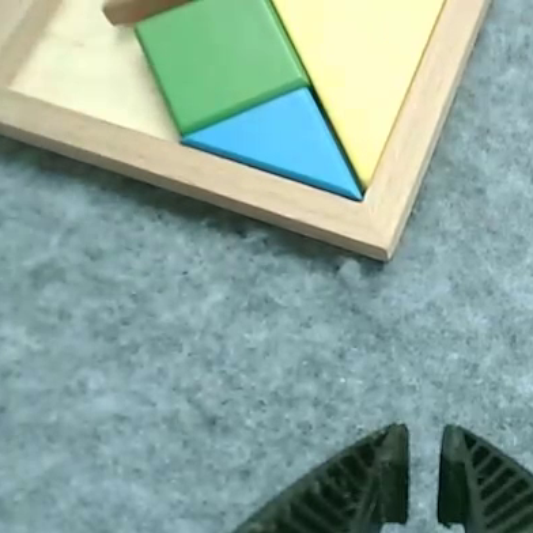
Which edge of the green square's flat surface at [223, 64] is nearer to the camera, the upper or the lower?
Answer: lower
